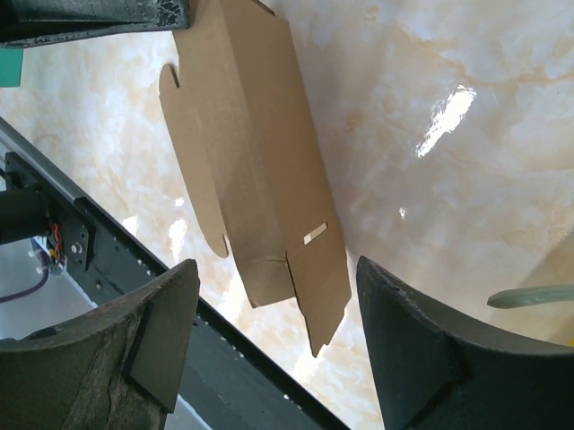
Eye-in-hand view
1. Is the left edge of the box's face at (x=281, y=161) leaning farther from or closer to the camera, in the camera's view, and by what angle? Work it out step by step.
Normal (right, down, forward): x=0.87, y=-0.17, z=-0.46
Result: Closer to the camera by 63 deg.
